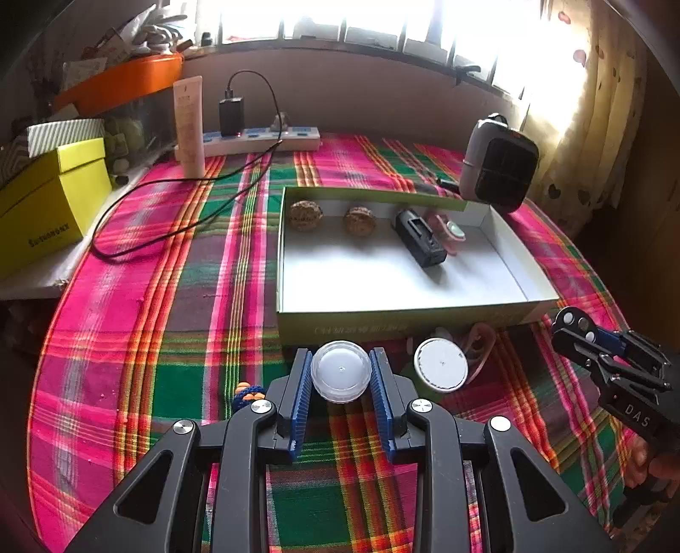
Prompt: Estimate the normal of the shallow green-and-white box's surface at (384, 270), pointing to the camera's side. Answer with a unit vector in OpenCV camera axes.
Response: (0.12, -0.67, -0.73)

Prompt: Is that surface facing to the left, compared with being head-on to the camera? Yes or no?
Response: No

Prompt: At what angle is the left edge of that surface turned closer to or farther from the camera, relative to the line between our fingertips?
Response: 6° closer

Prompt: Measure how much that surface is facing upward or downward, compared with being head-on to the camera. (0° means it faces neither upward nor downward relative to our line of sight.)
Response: 45° up

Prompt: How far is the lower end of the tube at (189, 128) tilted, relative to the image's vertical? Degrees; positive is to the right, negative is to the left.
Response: 5

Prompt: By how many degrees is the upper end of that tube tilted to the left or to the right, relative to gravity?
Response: 1° right

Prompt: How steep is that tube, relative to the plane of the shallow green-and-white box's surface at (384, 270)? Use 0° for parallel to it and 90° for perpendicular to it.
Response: 83°

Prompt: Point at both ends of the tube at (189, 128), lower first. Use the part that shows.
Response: (195, 179) and (187, 78)

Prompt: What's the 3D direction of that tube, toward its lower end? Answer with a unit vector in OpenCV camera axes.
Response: (-0.09, 0.75, 0.65)

